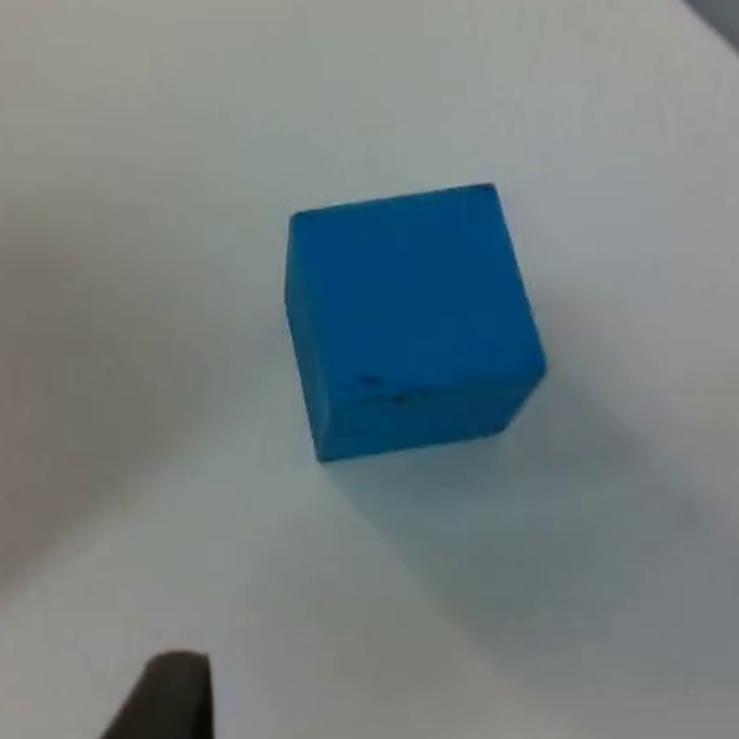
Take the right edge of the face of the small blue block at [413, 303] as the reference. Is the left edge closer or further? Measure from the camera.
Closer
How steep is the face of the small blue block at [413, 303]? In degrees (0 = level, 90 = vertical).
6 deg
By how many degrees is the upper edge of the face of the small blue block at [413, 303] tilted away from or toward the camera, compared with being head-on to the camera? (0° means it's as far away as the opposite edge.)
23 deg away
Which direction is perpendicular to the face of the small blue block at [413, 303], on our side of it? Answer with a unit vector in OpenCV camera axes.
[0.11, -0.34, -0.93]
